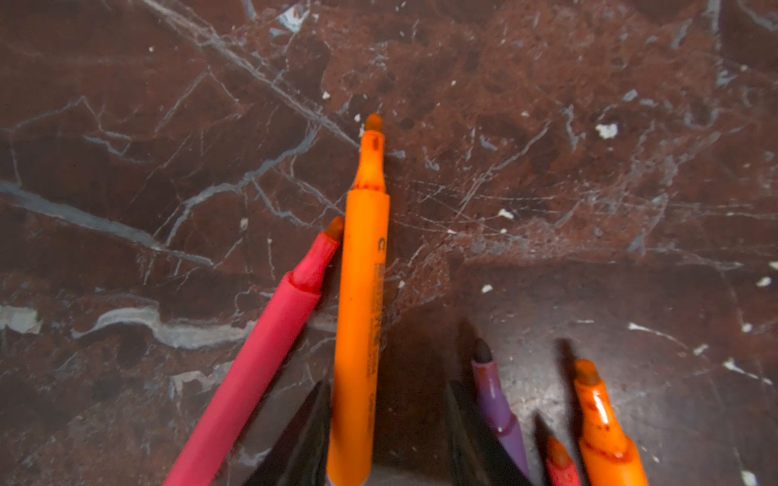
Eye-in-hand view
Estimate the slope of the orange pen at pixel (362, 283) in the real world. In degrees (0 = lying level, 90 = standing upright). 4 degrees.
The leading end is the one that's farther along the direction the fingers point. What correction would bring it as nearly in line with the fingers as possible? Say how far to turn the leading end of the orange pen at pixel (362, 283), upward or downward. Turn it 60 degrees downward.
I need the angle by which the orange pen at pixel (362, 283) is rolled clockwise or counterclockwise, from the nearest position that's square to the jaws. 5 degrees clockwise.
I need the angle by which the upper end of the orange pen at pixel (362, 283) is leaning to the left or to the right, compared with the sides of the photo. 4 degrees to the right.
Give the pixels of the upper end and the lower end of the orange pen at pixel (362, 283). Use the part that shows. (373, 114) and (349, 485)
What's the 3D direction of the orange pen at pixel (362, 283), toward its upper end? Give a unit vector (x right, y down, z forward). [0.06, -1.00, 0.05]
